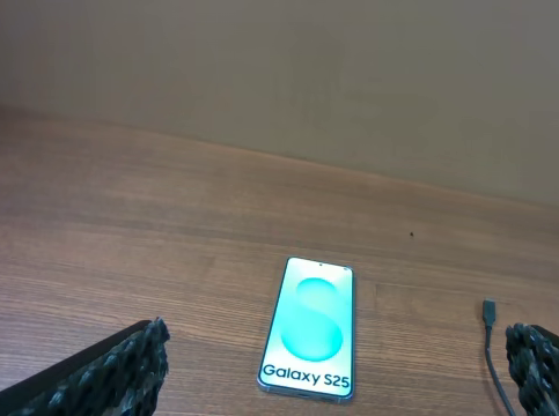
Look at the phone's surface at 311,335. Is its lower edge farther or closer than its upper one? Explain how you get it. Normal (right, down, forward): (0.12, -0.84, -0.53)
Result: Closer.
